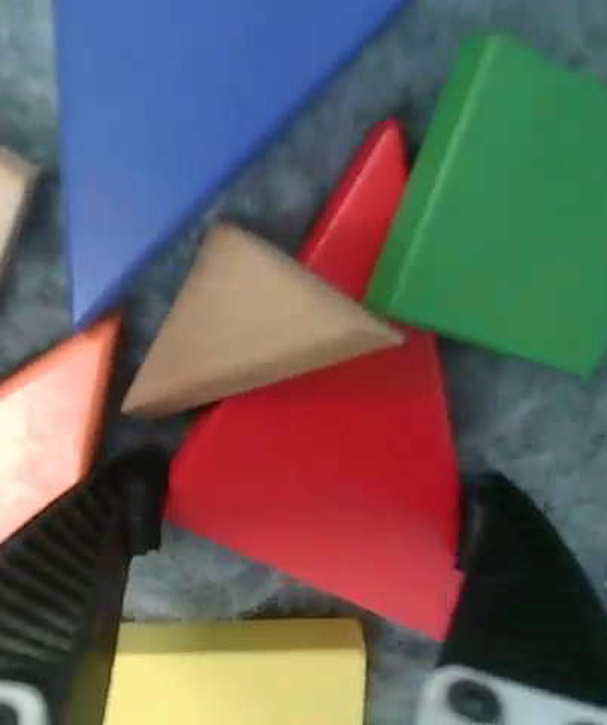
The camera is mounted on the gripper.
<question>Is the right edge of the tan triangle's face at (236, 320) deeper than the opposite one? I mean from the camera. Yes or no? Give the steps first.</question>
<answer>Normal (right, down, forward): x=-0.64, y=-0.12, z=-0.76
Result: No</answer>
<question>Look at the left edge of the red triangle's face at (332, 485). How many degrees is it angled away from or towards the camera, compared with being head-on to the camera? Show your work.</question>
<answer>Normal (right, down, forward): x=0.14, y=0.35, z=-0.93
Result: Towards by 11 degrees</answer>
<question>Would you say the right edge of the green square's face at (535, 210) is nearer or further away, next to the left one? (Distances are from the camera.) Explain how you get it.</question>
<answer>Normal (right, down, forward): x=0.31, y=0.31, z=-0.90
Result: Further away</answer>
